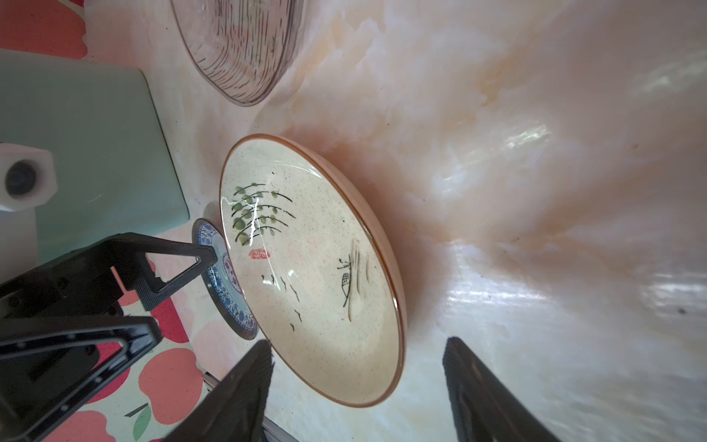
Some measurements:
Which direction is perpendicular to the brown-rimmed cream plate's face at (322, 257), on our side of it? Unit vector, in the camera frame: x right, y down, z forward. x=-0.60, y=0.34, z=-0.72
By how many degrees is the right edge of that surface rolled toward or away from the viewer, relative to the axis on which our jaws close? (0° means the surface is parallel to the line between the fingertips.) toward by 37 degrees
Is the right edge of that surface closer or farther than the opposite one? closer
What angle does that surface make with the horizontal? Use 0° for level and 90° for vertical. 2 degrees
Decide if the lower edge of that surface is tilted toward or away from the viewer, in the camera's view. away
